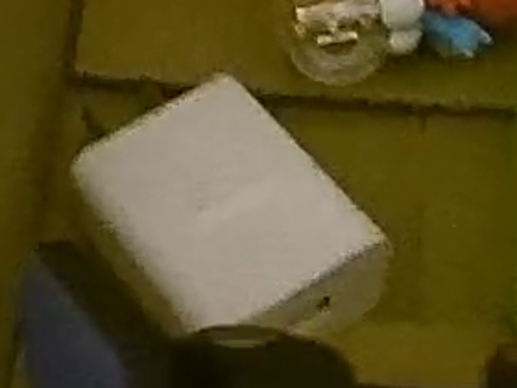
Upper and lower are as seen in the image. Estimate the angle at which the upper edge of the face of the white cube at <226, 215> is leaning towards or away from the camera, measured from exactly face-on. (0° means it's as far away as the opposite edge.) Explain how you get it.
Normal (right, down, forward): (-0.01, -0.56, -0.83)
Result: Away by 33°.
